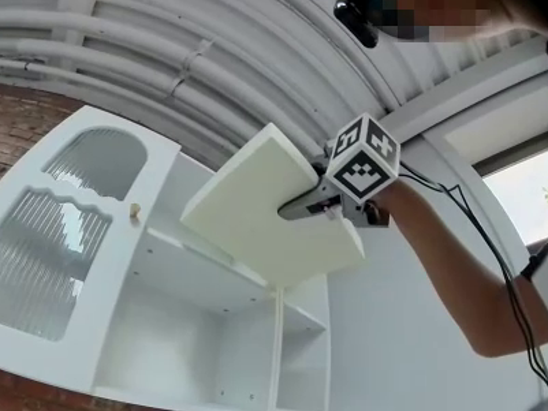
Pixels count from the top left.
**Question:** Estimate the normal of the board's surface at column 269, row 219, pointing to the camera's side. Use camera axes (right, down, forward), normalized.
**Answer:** x=0.08, y=0.56, z=-0.82

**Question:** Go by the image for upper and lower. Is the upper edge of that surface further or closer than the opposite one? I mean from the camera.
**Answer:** closer

